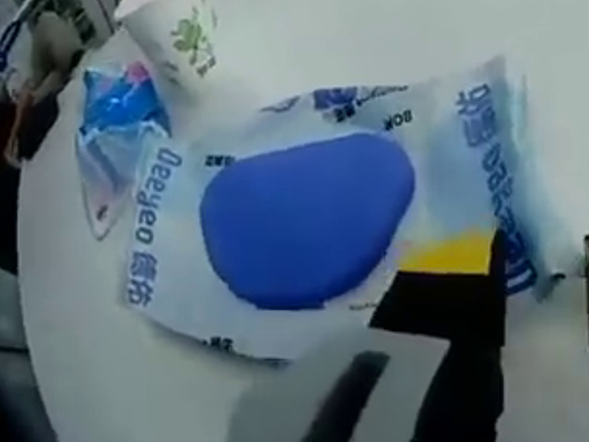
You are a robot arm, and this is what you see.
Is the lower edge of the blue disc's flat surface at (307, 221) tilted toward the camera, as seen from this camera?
yes
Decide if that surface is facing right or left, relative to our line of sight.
left
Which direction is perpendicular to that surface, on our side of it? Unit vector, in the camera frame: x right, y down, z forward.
[-0.55, -0.44, -0.71]
